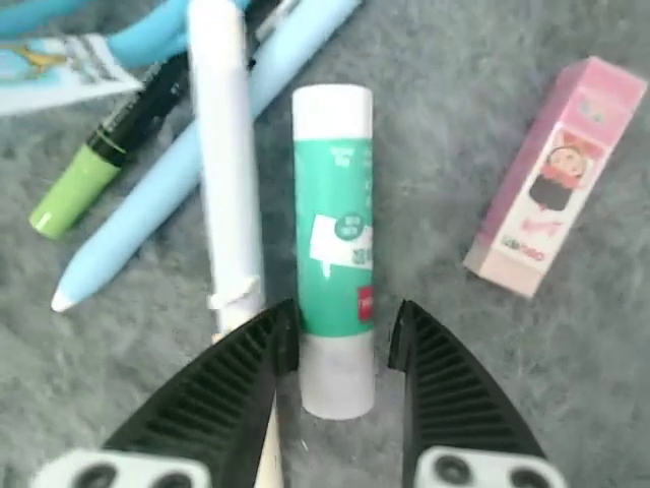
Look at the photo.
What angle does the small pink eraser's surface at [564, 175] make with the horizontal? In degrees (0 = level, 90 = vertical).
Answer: 3°.
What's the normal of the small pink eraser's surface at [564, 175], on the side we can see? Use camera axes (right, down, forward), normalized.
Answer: (-0.05, 0.11, -0.99)
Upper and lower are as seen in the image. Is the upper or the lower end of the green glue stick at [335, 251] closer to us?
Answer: Upper.
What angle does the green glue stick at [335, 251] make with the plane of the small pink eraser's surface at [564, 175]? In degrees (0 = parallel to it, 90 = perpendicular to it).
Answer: 4°.
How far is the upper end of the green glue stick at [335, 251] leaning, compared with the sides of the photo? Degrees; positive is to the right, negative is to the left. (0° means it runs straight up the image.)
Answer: -2
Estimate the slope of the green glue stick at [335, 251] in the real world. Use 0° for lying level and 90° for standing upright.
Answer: 3°.
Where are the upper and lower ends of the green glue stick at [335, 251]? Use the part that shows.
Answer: [330, 84] and [341, 419]
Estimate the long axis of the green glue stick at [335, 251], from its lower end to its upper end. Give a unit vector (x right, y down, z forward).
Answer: (-0.04, -0.98, -0.17)
